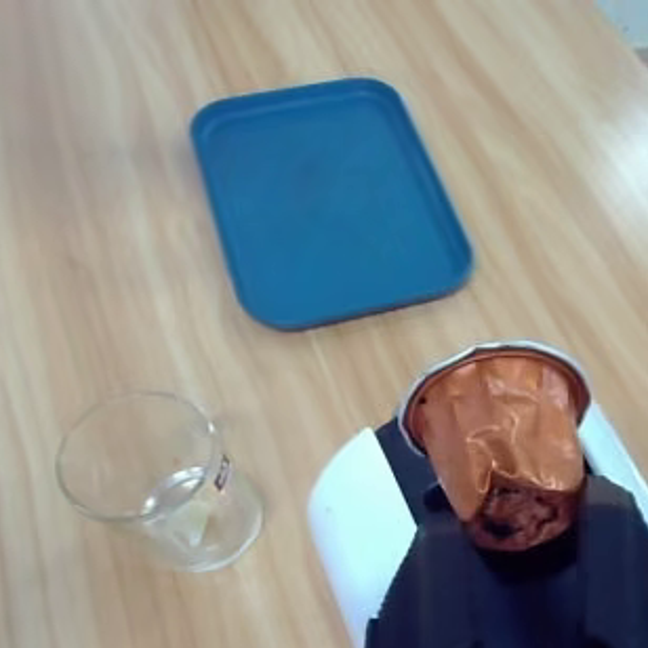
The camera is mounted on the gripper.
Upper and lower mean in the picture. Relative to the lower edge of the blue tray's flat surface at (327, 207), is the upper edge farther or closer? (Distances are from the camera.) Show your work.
Normal (right, down, forward): (-0.16, -0.64, -0.75)
Result: farther

